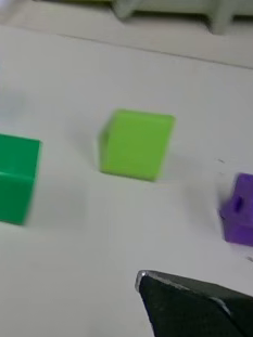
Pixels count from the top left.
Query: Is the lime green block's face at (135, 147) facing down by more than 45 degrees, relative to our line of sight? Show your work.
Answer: Normal (right, down, forward): (0.21, 0.45, -0.87)
Result: no
